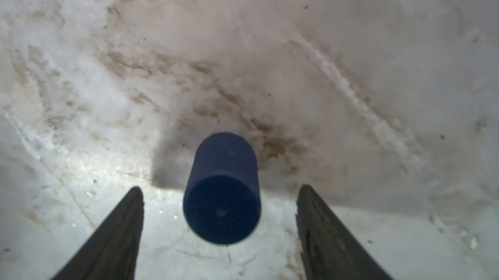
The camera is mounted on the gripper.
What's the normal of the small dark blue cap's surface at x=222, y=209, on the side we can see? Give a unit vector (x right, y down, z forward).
x=0.03, y=0.44, z=-0.90
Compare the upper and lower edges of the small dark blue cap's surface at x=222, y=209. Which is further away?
Lower.
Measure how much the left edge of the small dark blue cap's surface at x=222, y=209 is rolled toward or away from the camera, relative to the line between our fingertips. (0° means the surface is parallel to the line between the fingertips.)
Away by 5 degrees.
